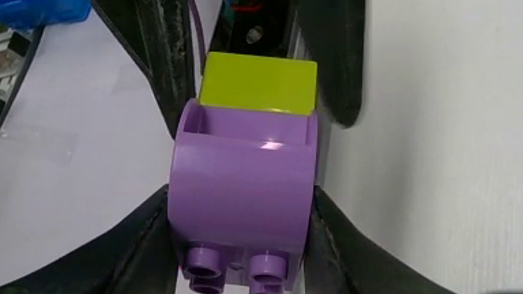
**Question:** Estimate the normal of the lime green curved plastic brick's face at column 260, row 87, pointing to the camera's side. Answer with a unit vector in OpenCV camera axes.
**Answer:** [0.05, -0.53, -0.84]

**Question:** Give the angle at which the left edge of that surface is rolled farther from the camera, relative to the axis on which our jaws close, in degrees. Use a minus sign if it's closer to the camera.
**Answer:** -3

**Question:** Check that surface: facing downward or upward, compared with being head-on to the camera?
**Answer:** up

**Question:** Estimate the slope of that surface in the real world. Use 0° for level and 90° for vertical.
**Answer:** 35 degrees

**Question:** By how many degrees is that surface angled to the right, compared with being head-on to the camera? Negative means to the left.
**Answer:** 4

